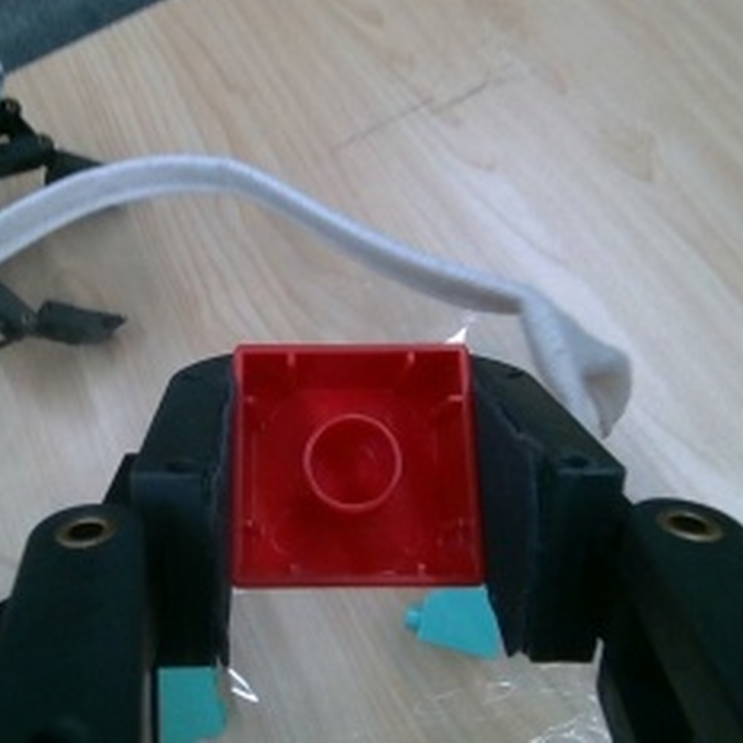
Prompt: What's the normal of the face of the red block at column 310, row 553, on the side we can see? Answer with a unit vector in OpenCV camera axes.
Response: [0.09, -0.29, -0.95]

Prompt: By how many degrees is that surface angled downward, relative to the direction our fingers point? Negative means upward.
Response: -36

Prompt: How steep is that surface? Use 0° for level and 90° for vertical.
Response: 6°

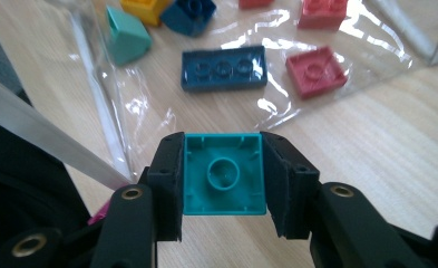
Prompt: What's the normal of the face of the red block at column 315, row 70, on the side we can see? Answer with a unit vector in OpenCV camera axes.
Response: [-0.13, -0.23, -0.97]

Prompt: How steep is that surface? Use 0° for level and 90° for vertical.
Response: 6°

